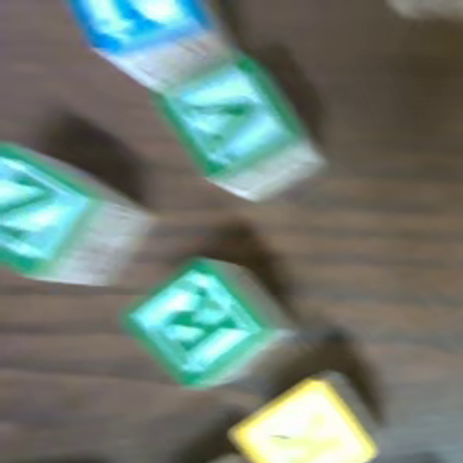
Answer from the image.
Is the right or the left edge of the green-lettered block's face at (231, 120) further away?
left
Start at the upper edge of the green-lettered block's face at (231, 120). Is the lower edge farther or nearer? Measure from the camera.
nearer
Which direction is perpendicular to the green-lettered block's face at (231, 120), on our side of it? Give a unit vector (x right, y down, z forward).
[-0.32, -0.11, -0.94]
